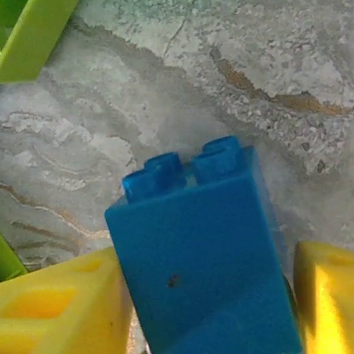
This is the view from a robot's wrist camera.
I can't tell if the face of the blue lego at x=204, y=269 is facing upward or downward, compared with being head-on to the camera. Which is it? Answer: Downward
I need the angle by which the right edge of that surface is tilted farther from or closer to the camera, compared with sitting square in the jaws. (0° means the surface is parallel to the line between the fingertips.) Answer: Closer to the camera by 5 degrees
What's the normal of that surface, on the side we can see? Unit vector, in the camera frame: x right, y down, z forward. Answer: (-0.17, 0.30, -0.94)
